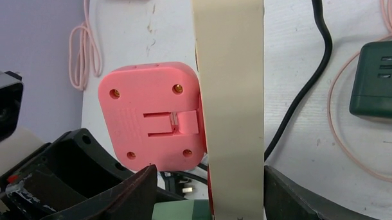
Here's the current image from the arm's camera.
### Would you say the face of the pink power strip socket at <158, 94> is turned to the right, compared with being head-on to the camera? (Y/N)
N

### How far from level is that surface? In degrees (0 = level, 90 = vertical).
45°.

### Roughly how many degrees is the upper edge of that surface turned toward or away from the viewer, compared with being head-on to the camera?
Toward by 16°.

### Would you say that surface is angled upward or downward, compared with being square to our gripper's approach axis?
Up.

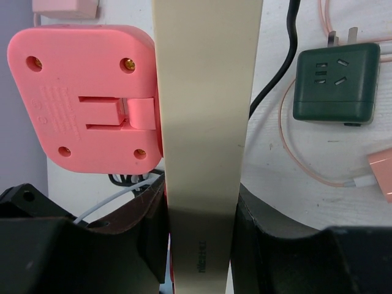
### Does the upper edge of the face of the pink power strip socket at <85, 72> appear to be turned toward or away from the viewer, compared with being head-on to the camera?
Toward.

